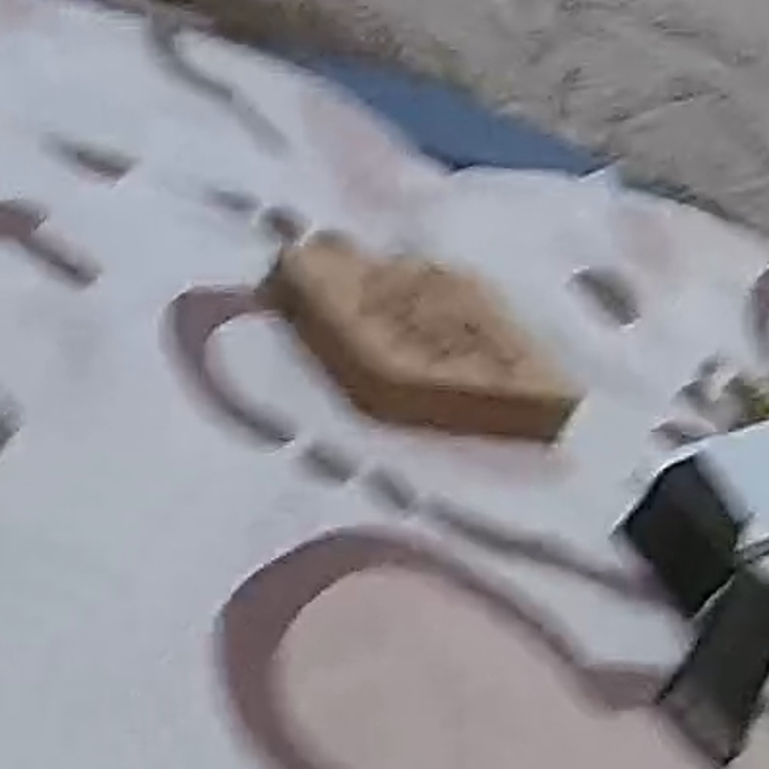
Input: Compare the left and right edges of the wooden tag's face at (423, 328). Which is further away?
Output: The right edge
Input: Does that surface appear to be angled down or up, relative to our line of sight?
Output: Up
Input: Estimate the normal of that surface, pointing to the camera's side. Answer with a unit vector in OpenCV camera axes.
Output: x=0.39, y=-0.80, z=-0.45
